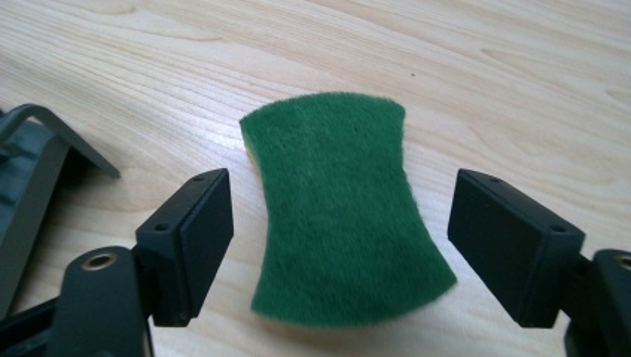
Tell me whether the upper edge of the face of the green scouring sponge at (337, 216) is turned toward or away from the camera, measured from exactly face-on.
Away from the camera

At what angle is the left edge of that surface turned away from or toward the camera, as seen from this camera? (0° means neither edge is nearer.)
5 deg toward the camera

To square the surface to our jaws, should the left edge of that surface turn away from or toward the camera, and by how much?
Turn it 1 deg away from the camera

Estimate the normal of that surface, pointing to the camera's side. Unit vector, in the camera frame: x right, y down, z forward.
x=0.03, y=-0.40, z=-0.92

